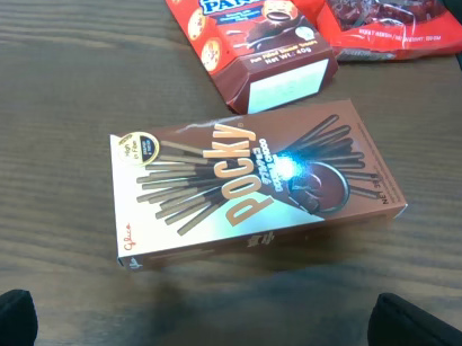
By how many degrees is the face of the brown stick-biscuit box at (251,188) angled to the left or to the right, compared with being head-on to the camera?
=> Right by 7 degrees.
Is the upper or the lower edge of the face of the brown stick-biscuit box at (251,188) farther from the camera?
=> Upper.
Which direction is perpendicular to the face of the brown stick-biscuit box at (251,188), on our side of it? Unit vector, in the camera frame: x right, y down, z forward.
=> [0.05, -0.54, -0.84]
